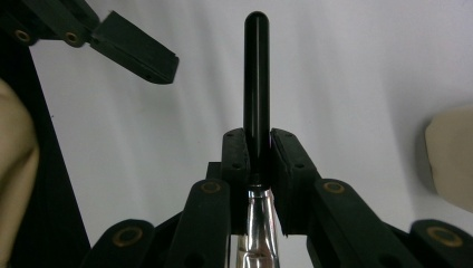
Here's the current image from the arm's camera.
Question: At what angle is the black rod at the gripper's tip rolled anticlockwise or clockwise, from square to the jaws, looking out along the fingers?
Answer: anticlockwise by 1 deg

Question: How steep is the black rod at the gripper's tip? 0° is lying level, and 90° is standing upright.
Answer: 3 deg

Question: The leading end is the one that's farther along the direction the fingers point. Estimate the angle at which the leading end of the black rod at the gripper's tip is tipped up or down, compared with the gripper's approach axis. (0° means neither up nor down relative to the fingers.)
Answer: up by 71 deg

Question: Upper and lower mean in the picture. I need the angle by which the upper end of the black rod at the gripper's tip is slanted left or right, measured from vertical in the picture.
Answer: left by 1 deg

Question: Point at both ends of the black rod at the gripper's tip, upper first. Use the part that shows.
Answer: column 255, row 11 and column 258, row 186

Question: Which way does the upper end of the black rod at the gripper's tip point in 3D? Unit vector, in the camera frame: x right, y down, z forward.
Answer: [-0.01, -1.00, 0.01]

